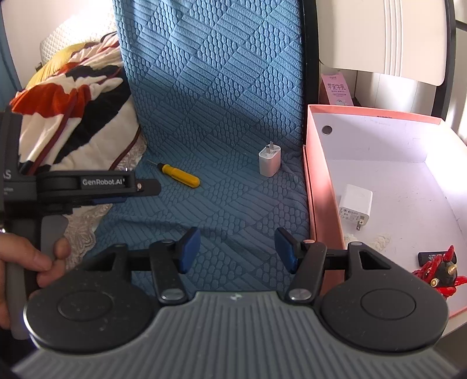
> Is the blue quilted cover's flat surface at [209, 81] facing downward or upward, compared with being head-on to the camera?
down
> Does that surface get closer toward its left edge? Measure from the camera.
no
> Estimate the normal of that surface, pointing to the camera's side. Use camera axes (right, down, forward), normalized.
x=-0.22, y=0.65, z=-0.73
